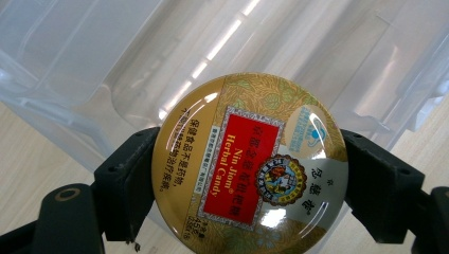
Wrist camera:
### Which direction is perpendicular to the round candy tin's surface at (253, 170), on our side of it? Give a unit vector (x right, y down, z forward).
(-0.03, 0.02, -1.00)

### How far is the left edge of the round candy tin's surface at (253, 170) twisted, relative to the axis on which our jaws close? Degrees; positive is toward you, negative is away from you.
-2

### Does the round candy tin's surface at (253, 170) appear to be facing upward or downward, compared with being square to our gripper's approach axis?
Up

